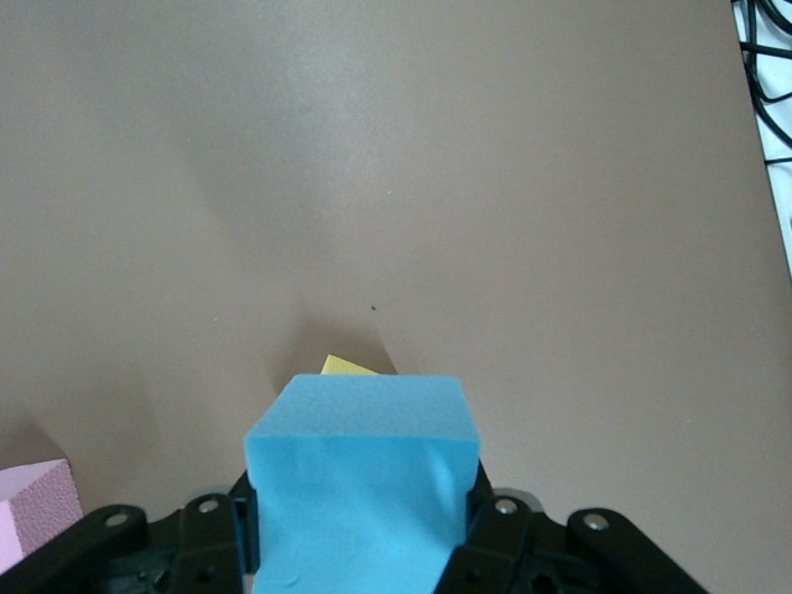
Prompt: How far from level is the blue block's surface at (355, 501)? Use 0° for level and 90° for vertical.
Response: 6 deg

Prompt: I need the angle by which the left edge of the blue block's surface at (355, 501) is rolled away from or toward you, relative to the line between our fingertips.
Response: 1 deg toward me

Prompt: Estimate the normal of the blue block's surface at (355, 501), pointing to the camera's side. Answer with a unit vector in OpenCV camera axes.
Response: x=0.00, y=0.07, z=-1.00

